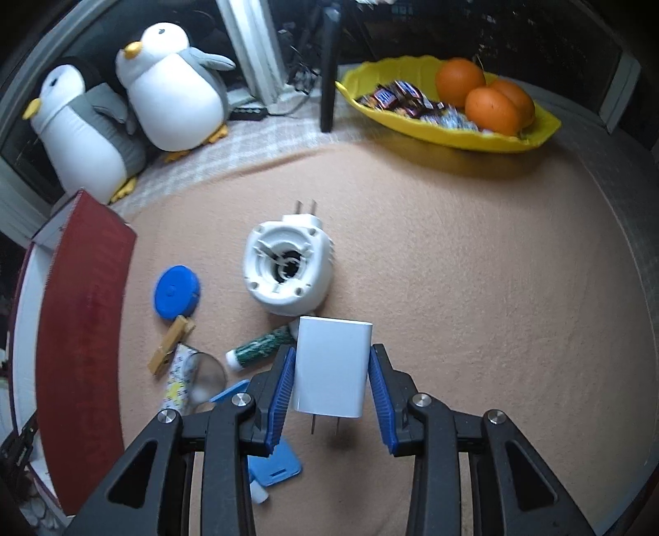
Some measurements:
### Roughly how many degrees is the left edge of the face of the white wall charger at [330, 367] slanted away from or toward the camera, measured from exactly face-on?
away by 6 deg

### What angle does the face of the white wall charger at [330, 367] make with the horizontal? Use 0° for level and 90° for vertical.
7 deg

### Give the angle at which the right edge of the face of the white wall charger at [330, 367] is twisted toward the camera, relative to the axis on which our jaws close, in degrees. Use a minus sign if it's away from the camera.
6

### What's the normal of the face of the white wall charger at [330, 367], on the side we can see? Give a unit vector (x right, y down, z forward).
(-0.10, -0.29, -0.95)

